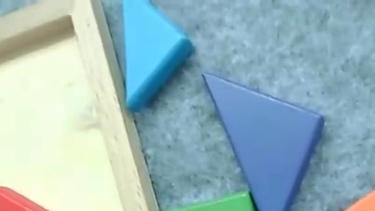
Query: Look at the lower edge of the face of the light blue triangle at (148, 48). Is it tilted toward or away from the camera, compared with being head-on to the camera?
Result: Toward.
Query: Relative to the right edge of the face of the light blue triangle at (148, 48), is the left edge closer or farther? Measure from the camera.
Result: Farther.
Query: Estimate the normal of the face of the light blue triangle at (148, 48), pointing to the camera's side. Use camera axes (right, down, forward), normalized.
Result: [-0.39, -0.26, -0.88]
